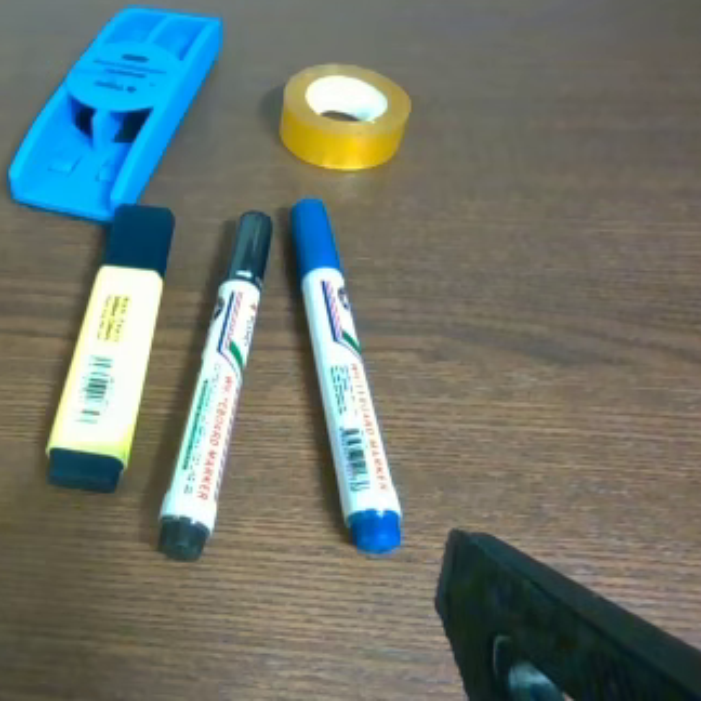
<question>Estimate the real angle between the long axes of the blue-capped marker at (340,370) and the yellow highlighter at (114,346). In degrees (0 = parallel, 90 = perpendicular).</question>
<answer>10 degrees</answer>
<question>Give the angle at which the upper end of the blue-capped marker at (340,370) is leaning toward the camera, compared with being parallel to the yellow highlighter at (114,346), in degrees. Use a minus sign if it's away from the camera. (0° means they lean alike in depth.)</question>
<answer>2</answer>
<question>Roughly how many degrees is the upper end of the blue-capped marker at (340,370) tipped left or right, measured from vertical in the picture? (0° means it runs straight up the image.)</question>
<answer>Left by 12 degrees</answer>
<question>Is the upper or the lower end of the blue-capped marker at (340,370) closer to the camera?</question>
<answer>Lower</answer>
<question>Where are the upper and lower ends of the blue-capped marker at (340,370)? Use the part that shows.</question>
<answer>(304,200) and (378,553)</answer>
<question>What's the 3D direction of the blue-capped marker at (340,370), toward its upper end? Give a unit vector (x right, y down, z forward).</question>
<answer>x=-0.17, y=-0.81, z=0.56</answer>
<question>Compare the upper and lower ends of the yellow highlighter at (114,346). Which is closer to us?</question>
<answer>Lower</answer>
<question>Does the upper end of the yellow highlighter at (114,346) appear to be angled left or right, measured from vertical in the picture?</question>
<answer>Right</answer>
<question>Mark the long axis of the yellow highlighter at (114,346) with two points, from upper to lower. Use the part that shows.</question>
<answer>(148,204) and (79,490)</answer>
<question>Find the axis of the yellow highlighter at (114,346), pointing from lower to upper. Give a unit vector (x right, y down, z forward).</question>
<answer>x=0.00, y=-0.81, z=0.59</answer>
